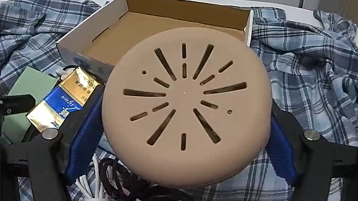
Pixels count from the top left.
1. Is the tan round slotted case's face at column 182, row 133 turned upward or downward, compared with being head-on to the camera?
Up.
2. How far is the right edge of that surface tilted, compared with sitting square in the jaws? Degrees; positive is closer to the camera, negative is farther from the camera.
7
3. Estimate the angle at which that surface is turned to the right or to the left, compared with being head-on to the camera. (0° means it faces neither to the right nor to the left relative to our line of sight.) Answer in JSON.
{"direction": "left", "degrees": 6}
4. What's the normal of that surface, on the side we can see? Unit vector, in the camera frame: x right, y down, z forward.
(-0.11, -0.50, -0.86)
